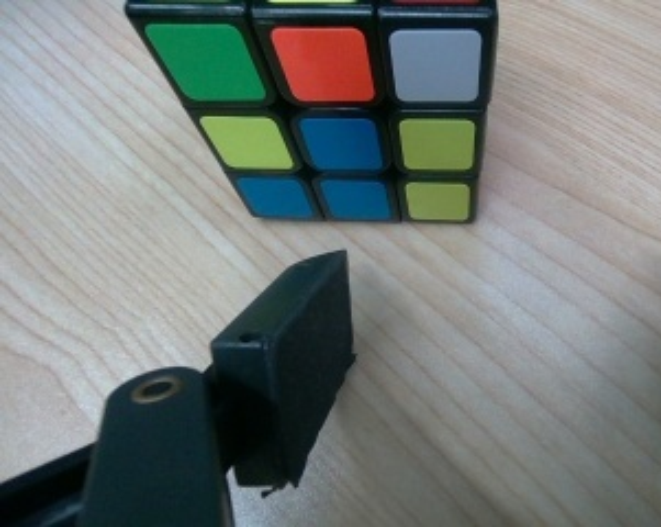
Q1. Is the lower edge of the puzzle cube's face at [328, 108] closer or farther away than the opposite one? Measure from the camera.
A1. Farther away.

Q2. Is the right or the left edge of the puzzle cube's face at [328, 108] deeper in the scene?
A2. Left.

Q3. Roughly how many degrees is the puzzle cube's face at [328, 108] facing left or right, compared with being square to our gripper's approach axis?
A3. 0°.

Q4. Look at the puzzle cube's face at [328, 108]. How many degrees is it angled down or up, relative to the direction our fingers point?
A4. 42° down.

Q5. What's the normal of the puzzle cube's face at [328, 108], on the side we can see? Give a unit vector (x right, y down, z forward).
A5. x=-0.14, y=0.86, z=-0.49

